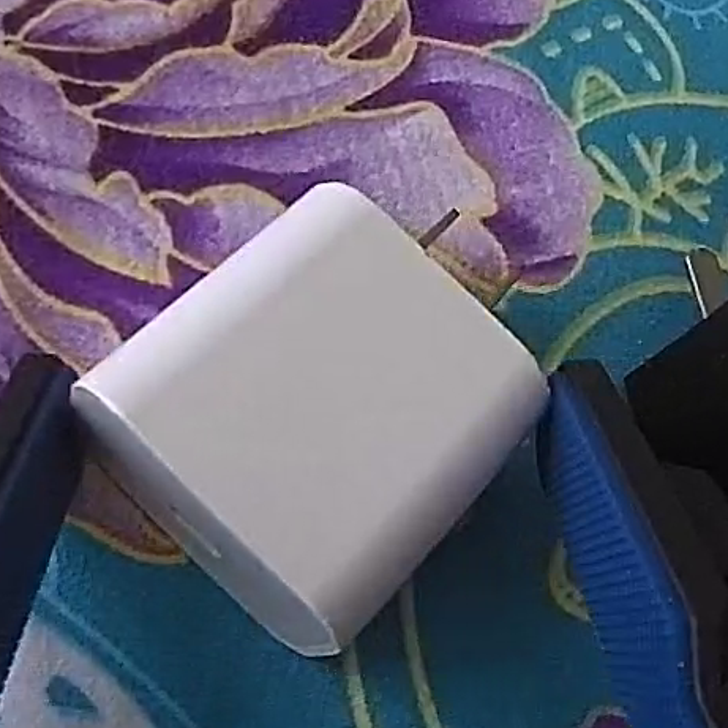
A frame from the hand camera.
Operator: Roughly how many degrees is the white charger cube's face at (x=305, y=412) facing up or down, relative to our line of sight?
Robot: Up by 16 degrees
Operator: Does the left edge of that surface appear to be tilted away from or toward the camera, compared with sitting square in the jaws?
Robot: Toward the camera
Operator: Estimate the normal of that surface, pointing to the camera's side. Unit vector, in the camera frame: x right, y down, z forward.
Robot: (0.25, -0.32, -0.91)
